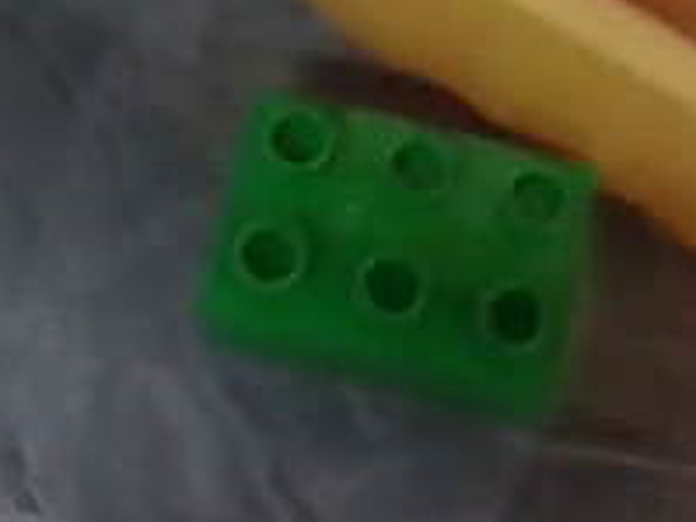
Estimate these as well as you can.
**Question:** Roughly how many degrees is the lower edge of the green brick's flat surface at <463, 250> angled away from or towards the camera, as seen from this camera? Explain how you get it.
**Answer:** Normal (right, down, forward): x=0.01, y=-0.29, z=-0.96
Result: Towards by 18°.

